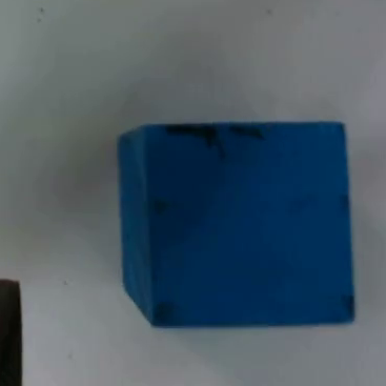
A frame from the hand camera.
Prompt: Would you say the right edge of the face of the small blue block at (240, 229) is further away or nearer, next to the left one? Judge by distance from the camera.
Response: Further away

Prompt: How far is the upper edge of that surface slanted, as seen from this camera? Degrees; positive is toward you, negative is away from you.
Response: 4

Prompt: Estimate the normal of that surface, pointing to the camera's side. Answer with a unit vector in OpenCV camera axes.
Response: [0.25, 0.01, -0.97]

